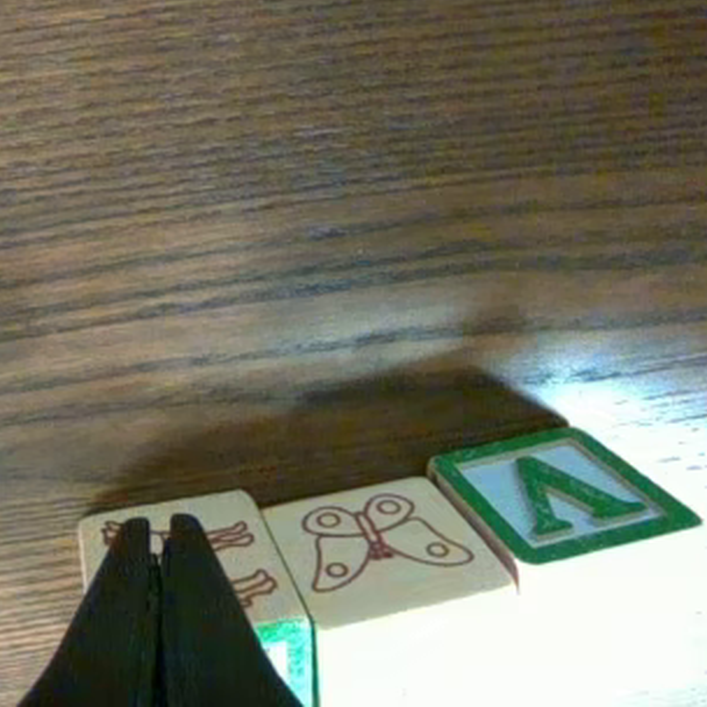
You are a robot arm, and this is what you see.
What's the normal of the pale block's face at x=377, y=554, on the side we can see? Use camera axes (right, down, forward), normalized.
[0.04, -0.87, -0.50]

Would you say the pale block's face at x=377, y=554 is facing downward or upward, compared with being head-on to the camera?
upward

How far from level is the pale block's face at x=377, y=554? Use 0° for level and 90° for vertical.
85 degrees

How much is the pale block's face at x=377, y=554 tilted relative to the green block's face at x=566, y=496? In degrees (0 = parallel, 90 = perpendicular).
2 degrees

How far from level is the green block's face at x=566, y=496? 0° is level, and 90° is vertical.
83 degrees

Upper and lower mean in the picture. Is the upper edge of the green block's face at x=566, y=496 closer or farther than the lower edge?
farther

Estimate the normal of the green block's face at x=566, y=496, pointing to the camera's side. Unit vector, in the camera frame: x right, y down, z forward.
[0.02, -0.85, -0.53]

